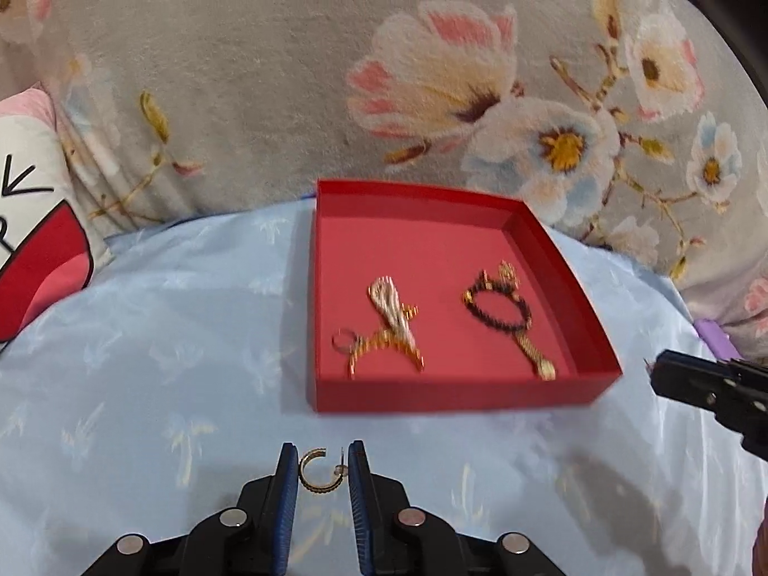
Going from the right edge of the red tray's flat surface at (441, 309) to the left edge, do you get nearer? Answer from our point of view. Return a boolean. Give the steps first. Normal (right, down, forward): [0.14, -0.71, -0.69]
Result: true
